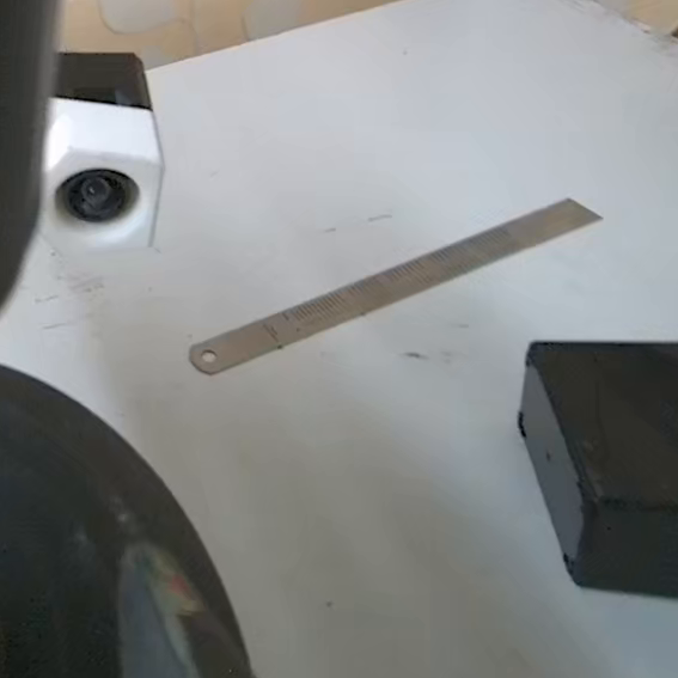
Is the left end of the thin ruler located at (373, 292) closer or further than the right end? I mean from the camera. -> Closer.
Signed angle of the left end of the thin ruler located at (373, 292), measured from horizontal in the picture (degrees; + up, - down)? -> -22
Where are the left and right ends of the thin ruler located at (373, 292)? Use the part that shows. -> (192, 364) and (591, 205)
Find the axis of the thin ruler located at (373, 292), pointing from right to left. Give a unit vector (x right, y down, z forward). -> (-0.82, 0.38, -0.43)
